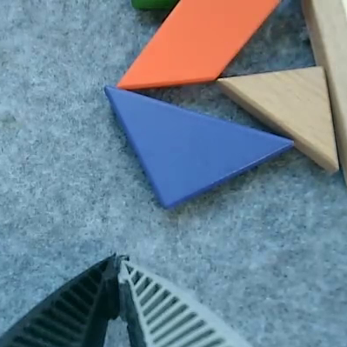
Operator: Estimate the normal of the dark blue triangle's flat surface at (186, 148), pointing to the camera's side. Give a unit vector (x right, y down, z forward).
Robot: (-0.01, -0.18, -0.98)
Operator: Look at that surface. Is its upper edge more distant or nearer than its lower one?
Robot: more distant
